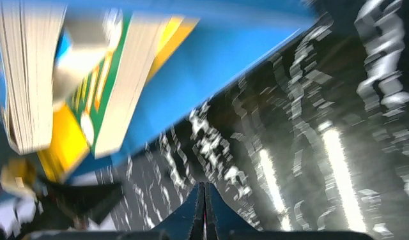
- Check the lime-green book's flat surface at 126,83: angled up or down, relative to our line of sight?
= down
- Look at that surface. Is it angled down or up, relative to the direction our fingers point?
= down
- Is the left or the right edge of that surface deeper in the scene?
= right
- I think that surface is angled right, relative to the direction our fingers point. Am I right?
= yes
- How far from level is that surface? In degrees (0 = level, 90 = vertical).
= 85°
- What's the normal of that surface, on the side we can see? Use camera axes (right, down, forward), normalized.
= x=0.49, y=0.77, z=-0.40
